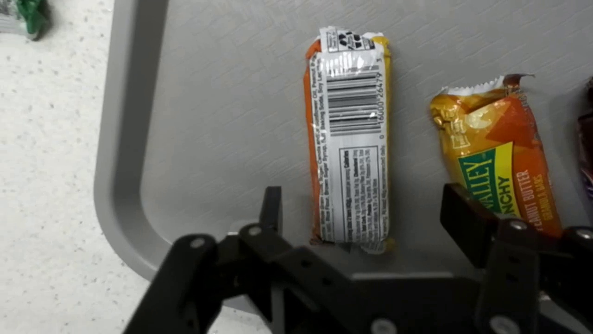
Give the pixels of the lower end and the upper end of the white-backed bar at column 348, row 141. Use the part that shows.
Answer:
column 352, row 254 and column 344, row 25
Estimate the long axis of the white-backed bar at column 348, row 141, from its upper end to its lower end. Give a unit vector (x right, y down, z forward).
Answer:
(0.06, 0.98, 0.20)
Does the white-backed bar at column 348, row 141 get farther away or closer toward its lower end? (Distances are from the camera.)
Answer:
Farther away.
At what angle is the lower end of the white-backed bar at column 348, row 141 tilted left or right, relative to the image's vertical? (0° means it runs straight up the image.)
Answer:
2° right.
